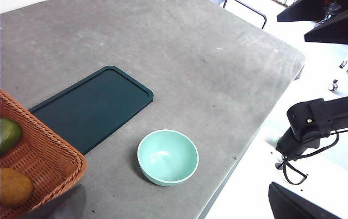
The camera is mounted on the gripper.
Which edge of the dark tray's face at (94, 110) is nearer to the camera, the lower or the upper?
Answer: the lower edge
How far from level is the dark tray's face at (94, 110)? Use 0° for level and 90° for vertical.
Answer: 0°
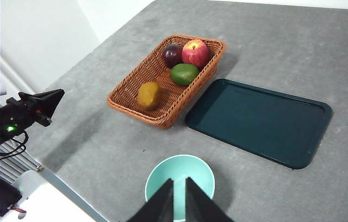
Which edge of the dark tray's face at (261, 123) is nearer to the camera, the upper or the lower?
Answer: the lower edge
